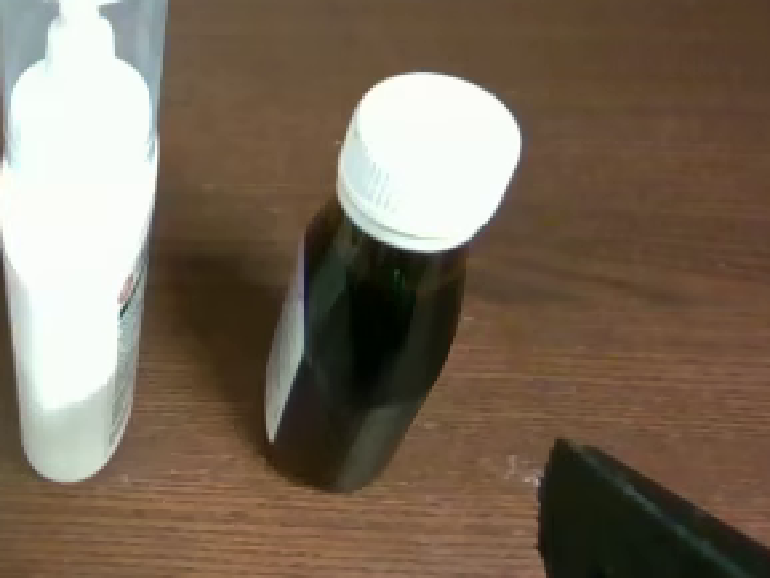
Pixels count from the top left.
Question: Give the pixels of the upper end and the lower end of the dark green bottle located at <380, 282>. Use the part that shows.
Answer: <453, 77> and <307, 484>

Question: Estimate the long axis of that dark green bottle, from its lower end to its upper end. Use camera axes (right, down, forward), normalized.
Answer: (0.26, -0.72, -0.65)

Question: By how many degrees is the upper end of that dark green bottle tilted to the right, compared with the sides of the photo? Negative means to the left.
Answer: 20

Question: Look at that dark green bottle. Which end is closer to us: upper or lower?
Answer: Upper.

